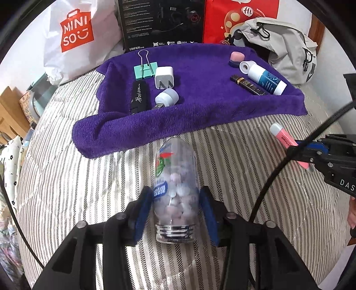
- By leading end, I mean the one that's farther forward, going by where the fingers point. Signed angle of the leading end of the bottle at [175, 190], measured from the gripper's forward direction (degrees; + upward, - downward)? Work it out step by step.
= Ends: upper [175, 137]; lower [175, 243]
Axis, lower to upper (right, down, forward): [-0.01, -0.91, 0.41]
Fingers: [-0.03, -0.19, 0.98]
Result: 55
